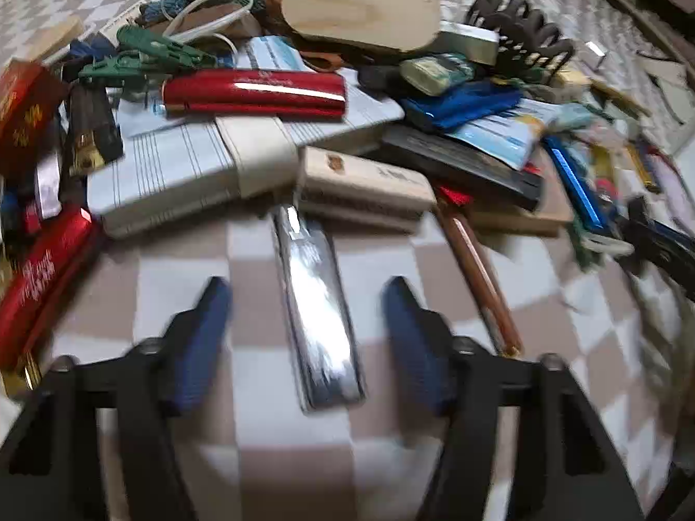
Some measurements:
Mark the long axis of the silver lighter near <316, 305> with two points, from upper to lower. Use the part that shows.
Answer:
<295, 202> and <338, 406>
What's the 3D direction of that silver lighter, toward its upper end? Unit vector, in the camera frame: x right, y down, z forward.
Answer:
(-0.24, -0.93, 0.29)
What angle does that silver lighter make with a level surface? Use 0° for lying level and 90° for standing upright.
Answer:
5°
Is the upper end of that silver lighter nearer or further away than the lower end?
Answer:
Further away
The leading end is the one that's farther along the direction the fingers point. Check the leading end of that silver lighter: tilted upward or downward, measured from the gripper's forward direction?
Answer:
Up
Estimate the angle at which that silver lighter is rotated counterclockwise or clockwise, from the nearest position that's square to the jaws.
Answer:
CCW by 15°
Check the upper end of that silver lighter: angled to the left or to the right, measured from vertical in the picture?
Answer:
Left
